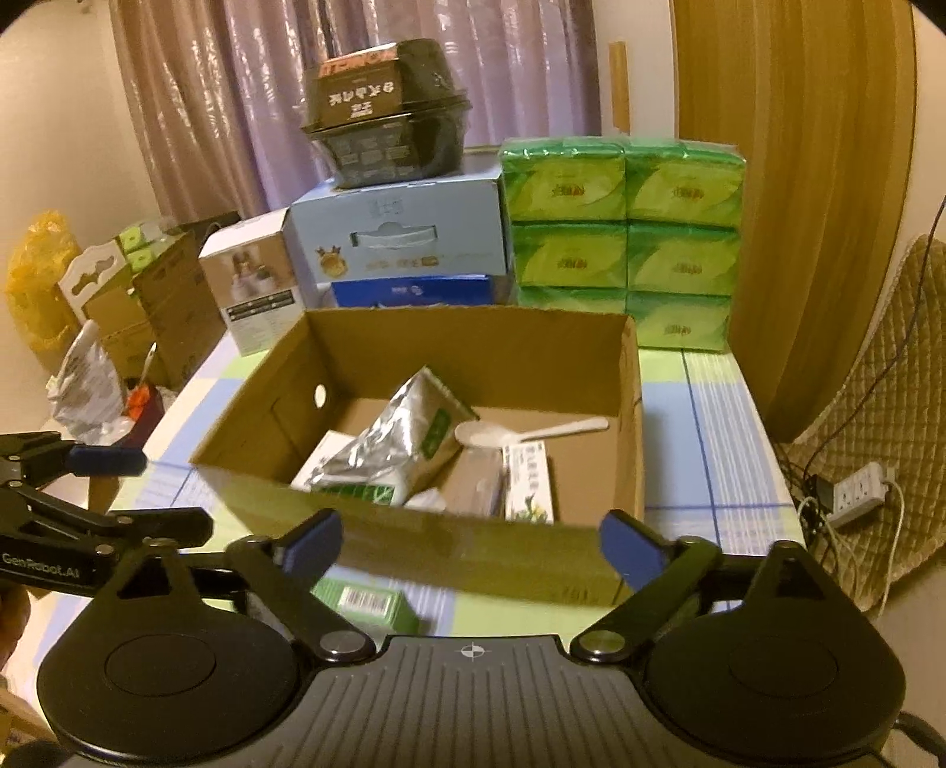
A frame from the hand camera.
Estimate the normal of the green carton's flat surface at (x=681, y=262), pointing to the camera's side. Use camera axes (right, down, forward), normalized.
[-0.23, 0.62, -0.75]

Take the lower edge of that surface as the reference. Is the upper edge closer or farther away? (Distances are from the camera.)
Closer.

